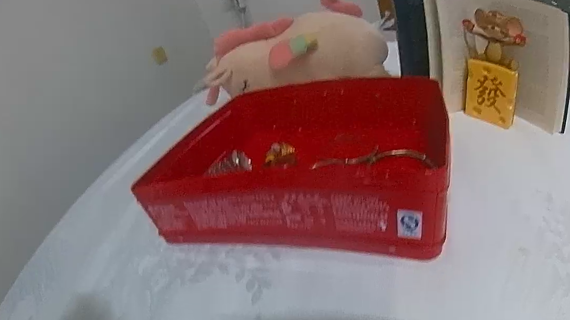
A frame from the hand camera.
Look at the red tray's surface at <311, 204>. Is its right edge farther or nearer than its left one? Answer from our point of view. nearer
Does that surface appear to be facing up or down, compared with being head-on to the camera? down
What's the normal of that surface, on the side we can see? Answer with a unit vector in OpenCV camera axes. (-0.35, 0.48, -0.80)
